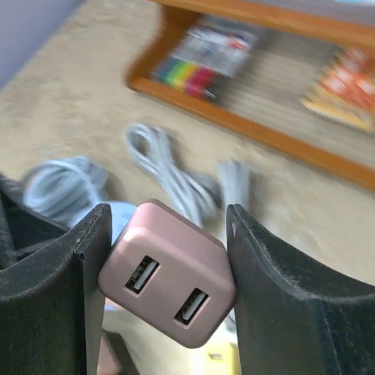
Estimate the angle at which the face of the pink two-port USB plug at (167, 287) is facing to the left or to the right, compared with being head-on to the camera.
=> 6 degrees left.
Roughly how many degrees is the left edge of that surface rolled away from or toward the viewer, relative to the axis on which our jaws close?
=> 4 degrees away.
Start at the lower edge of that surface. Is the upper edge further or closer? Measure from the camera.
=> Closer.
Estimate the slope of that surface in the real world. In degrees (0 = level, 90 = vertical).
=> 39 degrees.
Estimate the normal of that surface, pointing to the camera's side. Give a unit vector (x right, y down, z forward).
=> [-0.04, 0.14, -0.99]
